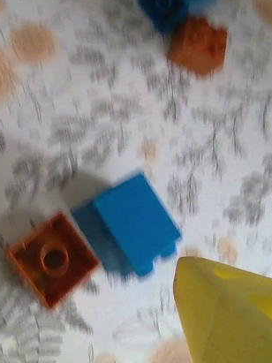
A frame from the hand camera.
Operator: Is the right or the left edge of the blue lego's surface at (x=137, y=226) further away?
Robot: the right edge
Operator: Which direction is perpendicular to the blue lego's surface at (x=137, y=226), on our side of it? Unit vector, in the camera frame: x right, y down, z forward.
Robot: x=0.48, y=-0.25, z=-0.84
